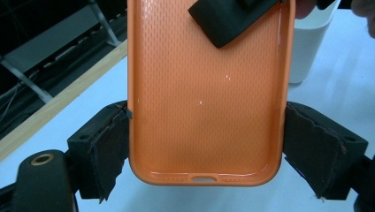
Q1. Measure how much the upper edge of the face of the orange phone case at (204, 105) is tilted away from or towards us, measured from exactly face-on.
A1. 6° towards us

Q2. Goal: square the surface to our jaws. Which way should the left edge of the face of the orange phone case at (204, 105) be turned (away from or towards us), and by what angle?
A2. turn it 1° towards us

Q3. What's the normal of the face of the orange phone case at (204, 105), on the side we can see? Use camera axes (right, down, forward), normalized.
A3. (-0.02, 0.10, -0.99)

